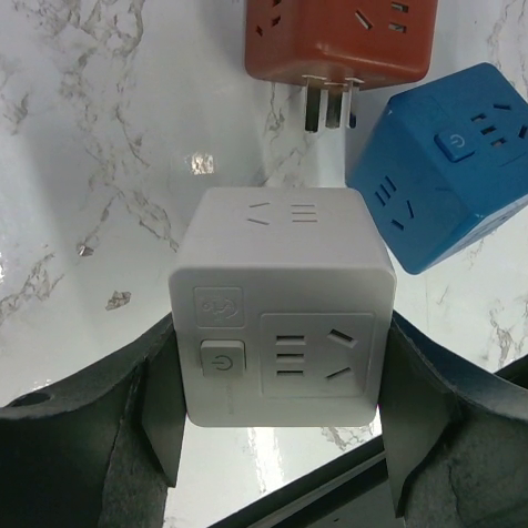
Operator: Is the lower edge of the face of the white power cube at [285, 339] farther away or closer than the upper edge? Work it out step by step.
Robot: Normal (right, down, forward): x=-0.01, y=0.43, z=-0.90
Result: farther away
